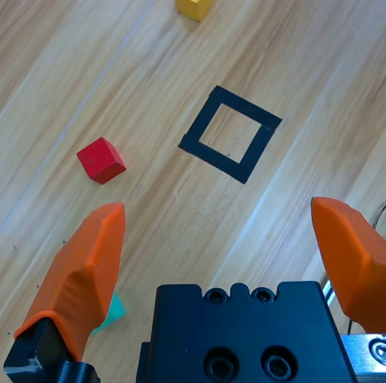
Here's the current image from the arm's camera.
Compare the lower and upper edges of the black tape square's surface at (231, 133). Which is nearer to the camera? The lower edge
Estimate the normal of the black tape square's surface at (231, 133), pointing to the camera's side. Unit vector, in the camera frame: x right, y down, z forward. x=-0.11, y=-0.16, z=-0.98
